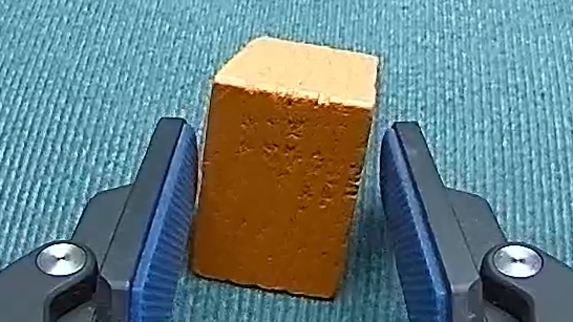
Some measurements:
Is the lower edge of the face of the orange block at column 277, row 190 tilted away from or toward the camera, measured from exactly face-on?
away
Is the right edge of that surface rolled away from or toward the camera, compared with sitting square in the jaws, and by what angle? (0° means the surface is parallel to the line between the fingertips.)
9° toward
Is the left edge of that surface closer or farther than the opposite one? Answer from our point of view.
farther
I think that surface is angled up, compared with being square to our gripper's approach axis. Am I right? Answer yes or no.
yes
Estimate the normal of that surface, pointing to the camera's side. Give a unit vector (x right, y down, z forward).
[-0.13, 0.37, -0.92]
